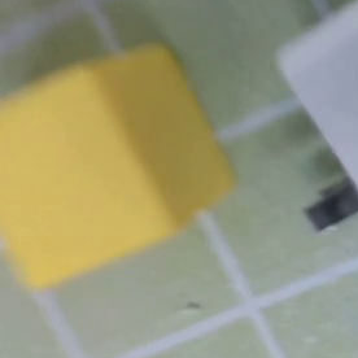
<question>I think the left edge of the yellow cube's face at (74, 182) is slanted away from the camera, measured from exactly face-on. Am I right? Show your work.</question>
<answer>Normal (right, down, forward): [-0.39, 0.29, -0.87]
Result: Yes.</answer>
